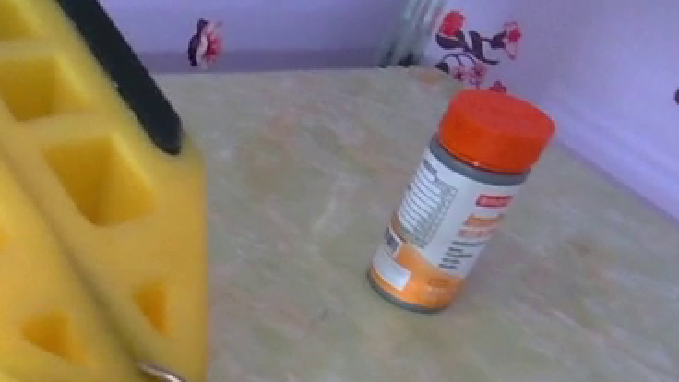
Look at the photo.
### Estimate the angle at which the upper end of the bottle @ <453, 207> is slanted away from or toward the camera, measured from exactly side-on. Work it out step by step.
Ends: upper <511, 96>; lower <402, 306>
Axis, lower to upper (right, down, forward): x=0.30, y=-0.86, z=-0.41
Result: 23° toward

